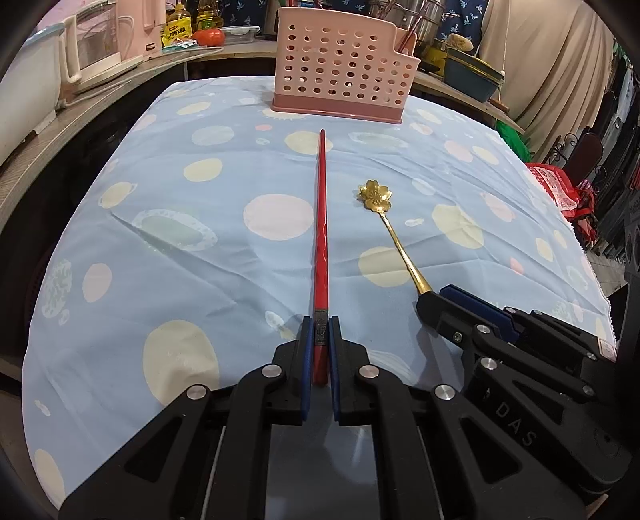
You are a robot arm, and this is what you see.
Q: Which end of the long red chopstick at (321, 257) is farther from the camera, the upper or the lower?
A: The upper end.
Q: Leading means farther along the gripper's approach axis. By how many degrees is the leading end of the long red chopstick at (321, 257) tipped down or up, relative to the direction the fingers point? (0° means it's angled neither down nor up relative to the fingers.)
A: Up by 40°.
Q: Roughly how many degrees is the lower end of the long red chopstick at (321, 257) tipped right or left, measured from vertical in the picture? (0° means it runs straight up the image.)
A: 0°.
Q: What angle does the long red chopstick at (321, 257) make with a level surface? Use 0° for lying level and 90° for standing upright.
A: 0°.
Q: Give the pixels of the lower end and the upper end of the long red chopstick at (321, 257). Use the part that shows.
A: (320, 385) and (322, 129)
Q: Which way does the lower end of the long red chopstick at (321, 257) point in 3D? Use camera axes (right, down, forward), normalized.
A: x=-0.01, y=0.82, z=-0.57
